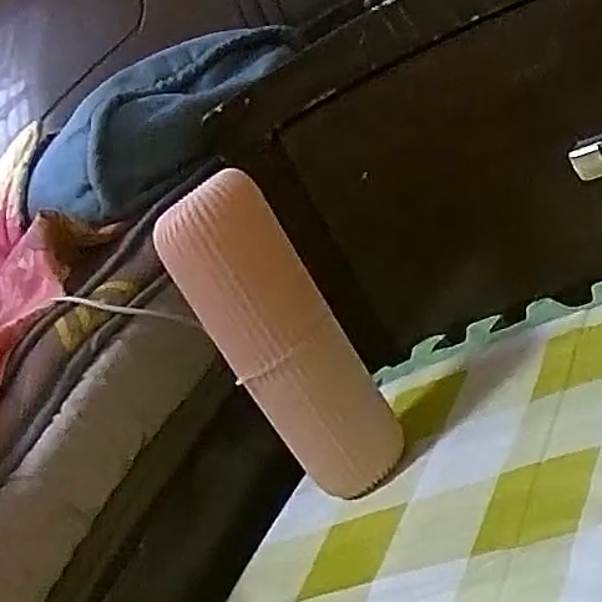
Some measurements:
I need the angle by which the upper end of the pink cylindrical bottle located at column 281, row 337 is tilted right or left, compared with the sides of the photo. Left by 31°
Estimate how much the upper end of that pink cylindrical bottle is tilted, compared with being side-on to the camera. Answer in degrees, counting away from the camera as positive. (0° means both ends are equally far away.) -15
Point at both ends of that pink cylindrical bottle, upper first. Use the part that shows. column 194, row 188 and column 376, row 486
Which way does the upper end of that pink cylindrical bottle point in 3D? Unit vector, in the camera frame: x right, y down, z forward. [-0.52, -0.82, -0.23]
